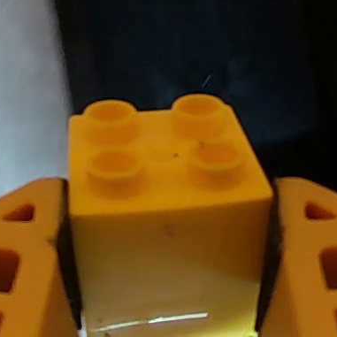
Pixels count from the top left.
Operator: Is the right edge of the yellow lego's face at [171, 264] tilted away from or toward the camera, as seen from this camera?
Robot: Away from the camera
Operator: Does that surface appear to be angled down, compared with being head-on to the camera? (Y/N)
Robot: Y
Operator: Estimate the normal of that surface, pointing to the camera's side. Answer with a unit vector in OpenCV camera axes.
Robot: [0.11, 0.53, -0.84]
